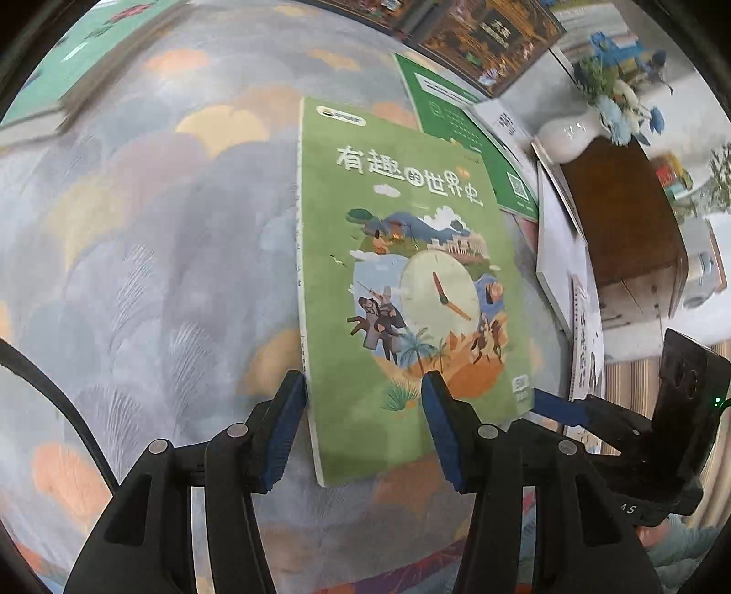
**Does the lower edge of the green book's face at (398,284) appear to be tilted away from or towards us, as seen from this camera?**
Towards us.

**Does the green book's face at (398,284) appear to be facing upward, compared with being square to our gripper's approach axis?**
Yep.

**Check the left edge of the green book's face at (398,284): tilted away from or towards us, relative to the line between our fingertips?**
Towards us.

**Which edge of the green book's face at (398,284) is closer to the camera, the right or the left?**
The left edge.

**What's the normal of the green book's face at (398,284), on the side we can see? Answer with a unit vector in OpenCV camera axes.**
x=0.45, y=-0.23, z=-0.86

